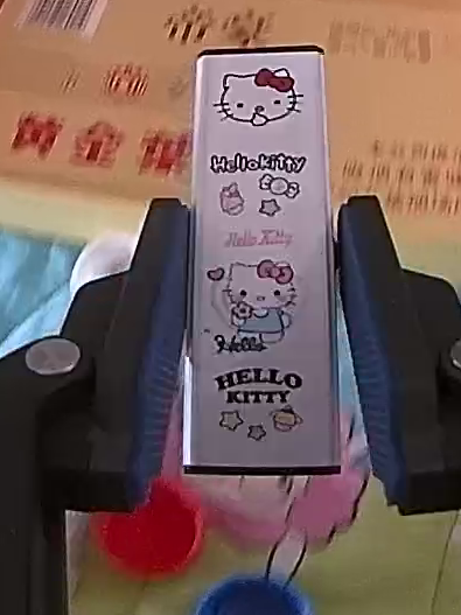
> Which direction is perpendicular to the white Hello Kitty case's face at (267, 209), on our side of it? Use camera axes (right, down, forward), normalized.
x=-0.13, y=-0.23, z=-0.96
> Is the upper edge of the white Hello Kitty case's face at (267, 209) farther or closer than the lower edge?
Farther.
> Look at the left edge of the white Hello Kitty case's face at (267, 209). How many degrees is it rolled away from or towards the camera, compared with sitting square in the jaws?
Away from the camera by 5 degrees.
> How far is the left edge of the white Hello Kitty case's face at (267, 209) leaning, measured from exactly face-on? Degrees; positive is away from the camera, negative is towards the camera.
5
